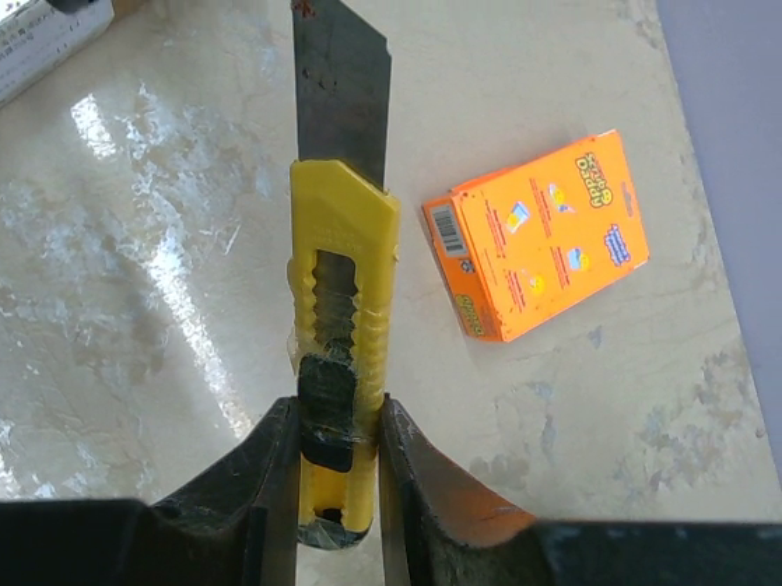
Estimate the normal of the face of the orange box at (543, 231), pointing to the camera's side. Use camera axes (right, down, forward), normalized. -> (0.48, -0.03, -0.87)
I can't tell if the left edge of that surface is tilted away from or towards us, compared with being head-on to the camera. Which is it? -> Towards.
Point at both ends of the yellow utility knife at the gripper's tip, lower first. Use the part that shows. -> (340, 548) and (344, 0)
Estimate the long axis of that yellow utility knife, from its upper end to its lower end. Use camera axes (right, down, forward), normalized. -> (-0.05, 0.88, 0.48)
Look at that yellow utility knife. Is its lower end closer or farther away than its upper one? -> Farther away.
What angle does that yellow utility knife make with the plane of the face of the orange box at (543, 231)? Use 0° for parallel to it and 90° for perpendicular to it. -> 28°.
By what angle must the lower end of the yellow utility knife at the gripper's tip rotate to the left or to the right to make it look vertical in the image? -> 0°.
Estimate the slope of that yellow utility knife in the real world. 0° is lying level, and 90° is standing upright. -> 28°.
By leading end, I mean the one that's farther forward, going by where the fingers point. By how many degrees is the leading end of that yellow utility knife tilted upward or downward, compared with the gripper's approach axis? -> 74° up.
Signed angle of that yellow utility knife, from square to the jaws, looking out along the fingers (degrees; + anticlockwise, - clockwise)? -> -1
